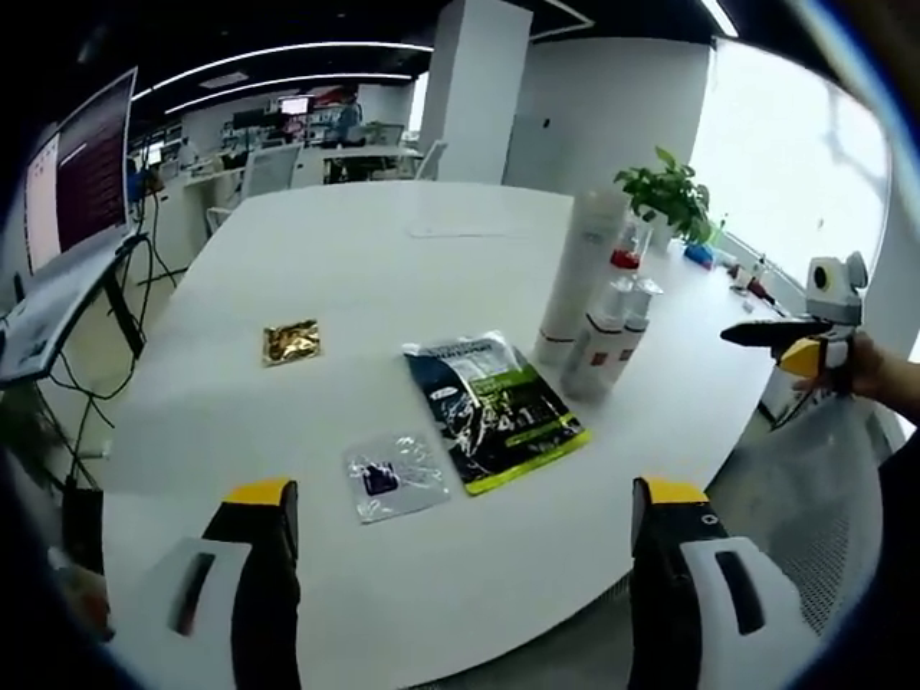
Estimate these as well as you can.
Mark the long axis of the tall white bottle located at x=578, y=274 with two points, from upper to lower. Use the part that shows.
x=605, y=184 and x=545, y=364
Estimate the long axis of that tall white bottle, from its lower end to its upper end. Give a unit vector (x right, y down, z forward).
[0.14, -0.79, -0.60]
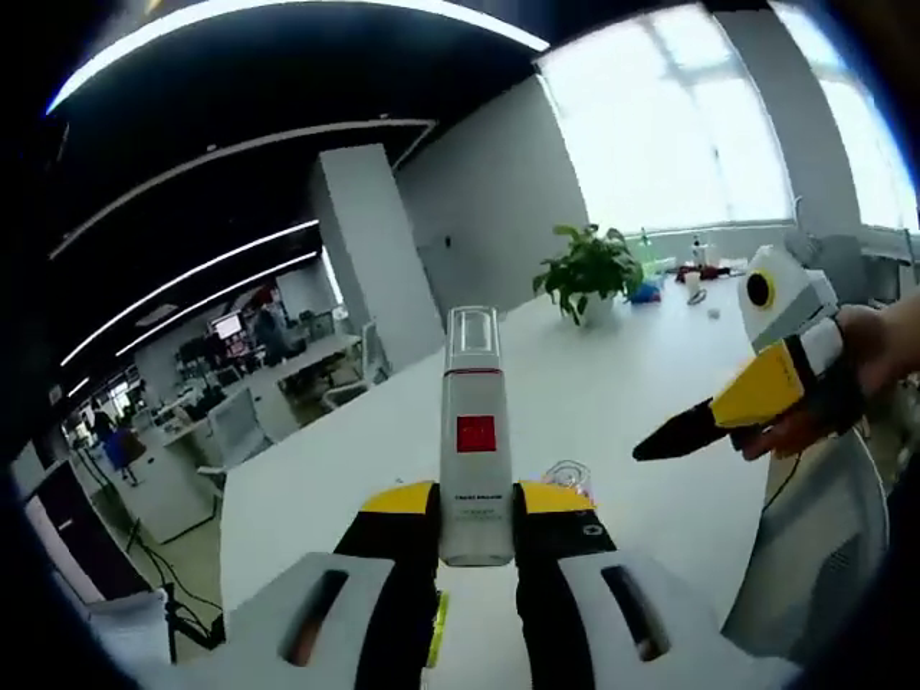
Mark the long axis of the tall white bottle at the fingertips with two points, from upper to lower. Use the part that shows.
x=475, y=306 and x=474, y=565
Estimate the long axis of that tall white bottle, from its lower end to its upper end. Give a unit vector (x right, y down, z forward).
[0.03, -0.81, 0.59]
